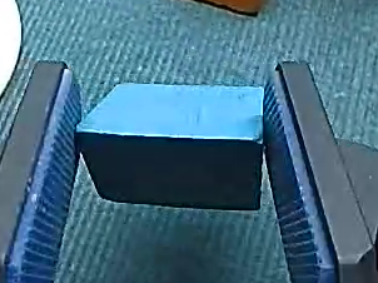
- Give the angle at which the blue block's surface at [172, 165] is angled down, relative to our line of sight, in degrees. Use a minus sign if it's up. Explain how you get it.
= Normal (right, down, forward): [-0.10, 0.83, -0.55]
Result: 58
